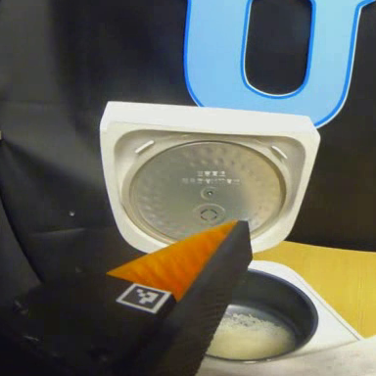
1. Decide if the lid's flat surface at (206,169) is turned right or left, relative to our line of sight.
right
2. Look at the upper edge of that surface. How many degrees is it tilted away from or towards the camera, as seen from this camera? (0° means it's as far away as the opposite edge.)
towards the camera by 37 degrees
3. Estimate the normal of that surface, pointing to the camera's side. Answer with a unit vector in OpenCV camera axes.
[0.11, 0.64, -0.76]
